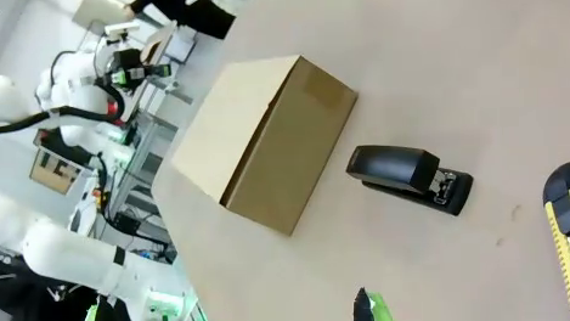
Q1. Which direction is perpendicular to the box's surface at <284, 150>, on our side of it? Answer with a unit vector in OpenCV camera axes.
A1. x=0.40, y=0.21, z=-0.89

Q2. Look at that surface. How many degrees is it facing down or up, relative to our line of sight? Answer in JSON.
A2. {"direction": "down", "degrees": 12}

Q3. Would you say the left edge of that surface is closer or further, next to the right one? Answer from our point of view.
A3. Closer

